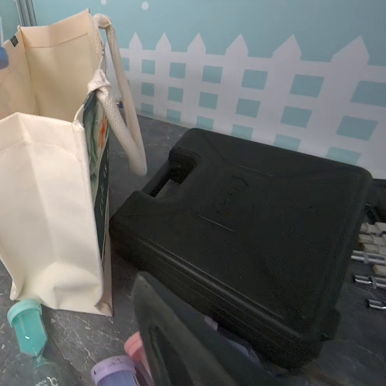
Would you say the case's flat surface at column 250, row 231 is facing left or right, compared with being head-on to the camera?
Right.
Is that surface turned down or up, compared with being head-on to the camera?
Up.
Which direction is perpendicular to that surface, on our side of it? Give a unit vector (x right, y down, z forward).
x=0.14, y=-0.63, z=-0.77
